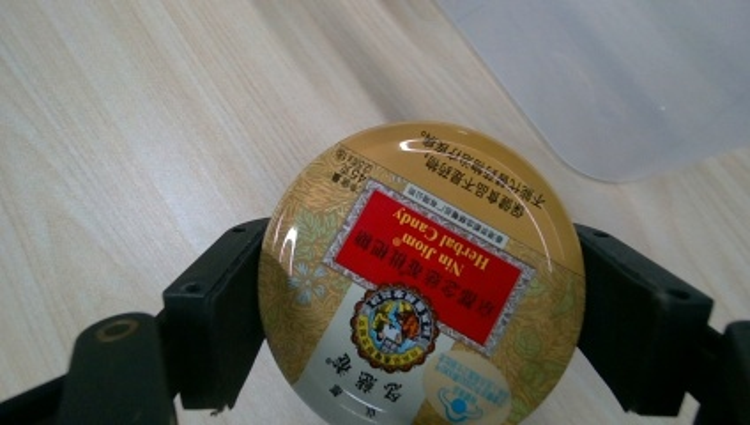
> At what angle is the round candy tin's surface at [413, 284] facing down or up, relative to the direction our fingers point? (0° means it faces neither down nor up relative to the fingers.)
Up by 21°
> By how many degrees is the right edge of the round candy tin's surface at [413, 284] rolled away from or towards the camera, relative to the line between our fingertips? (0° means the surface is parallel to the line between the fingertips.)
Towards by 2°
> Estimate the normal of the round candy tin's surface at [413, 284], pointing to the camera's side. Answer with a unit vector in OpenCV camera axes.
(-0.02, -0.05, -1.00)
